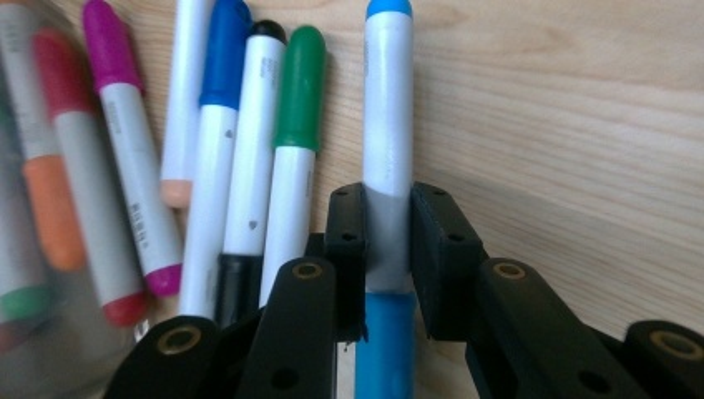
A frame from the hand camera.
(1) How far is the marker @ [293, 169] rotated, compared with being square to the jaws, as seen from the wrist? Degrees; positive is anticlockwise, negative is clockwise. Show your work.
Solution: Ends: upper [310, 26]; lower [277, 306]
Axis, lower to upper (right, down, forward): (0.10, -0.99, 0.08)
Fingers: (-0.01, -0.31, 0.95)
Result: -6
